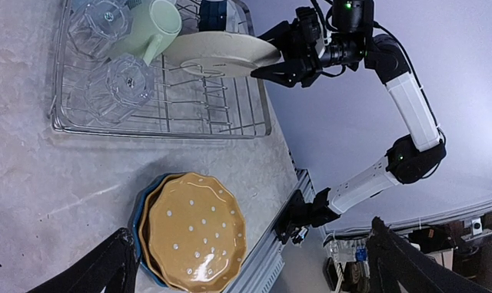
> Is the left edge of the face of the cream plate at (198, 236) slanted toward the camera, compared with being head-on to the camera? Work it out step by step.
Normal (right, down, forward): [0.76, -0.27, -0.59]
Result: yes
